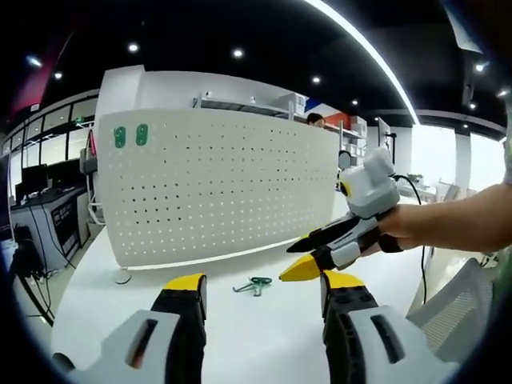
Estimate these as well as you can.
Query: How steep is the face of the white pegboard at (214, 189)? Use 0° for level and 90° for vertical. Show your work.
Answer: Normal (right, down, forward): (0.46, 0.20, -0.87)
Up: (0.03, -0.98, -0.20)
Result: 90°
